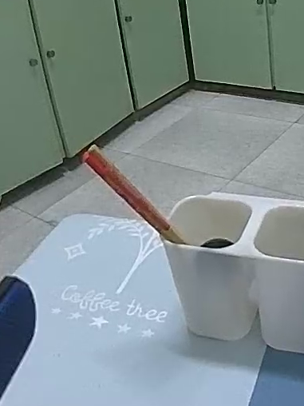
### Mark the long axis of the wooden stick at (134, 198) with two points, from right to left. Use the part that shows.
(182, 245) and (86, 150)

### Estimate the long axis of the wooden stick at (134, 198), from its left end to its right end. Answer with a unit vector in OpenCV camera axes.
x=0.61, y=0.61, z=0.50

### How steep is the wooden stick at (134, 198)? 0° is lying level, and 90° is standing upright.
62 degrees.

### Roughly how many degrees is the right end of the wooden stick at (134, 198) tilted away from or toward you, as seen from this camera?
29 degrees away from me.

